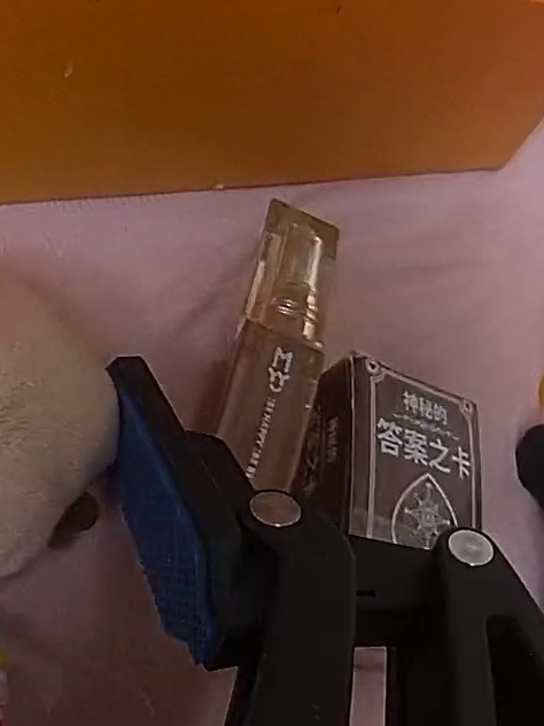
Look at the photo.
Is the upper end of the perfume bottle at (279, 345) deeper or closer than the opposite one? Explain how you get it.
Ends: upper (299, 202); lower (248, 487)
Axis, lower to upper (right, down, forward): [0.14, -0.79, 0.59]
Result: Deeper
